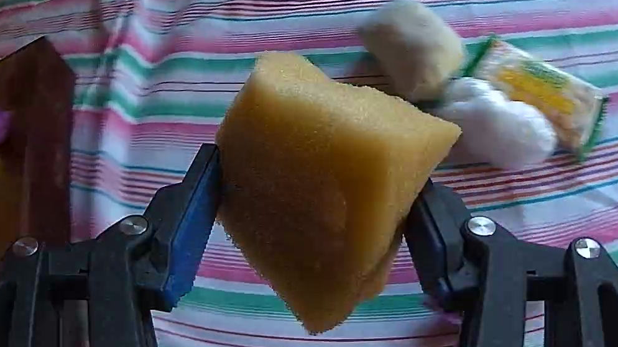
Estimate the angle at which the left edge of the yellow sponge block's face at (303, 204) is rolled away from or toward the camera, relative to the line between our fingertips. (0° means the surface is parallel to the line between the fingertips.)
31 degrees away from the camera.
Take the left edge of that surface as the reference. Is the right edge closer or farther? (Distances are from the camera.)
Closer.
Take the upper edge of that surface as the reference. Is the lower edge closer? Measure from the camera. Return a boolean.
False
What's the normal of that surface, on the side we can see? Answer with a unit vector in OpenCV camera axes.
[-0.50, 0.19, -0.84]
